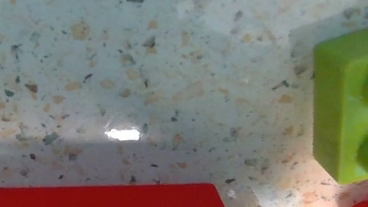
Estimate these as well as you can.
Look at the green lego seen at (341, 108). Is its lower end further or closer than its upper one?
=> further
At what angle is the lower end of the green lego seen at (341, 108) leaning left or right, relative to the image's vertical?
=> 0 degrees
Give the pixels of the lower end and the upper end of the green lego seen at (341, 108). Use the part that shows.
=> (341, 183) and (340, 33)
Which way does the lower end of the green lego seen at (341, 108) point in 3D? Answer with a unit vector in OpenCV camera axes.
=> [0.21, 0.85, 0.48]
